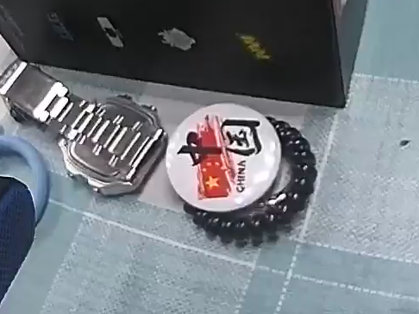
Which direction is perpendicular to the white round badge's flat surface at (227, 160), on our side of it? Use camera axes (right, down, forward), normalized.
[-0.24, -0.36, -0.90]
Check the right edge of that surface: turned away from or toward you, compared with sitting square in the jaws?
Toward
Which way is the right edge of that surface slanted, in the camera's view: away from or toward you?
Toward
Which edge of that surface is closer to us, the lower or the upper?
Lower
